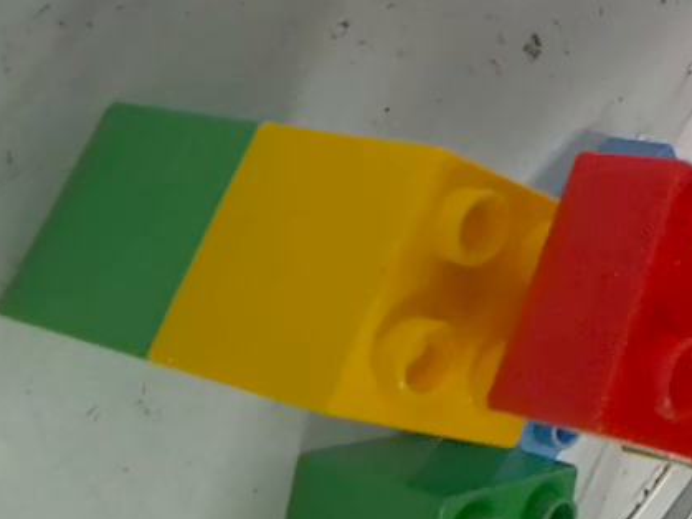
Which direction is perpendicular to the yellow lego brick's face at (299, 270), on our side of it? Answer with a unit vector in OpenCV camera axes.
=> (-0.73, -0.32, -0.60)
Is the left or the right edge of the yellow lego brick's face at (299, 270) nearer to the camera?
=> Right
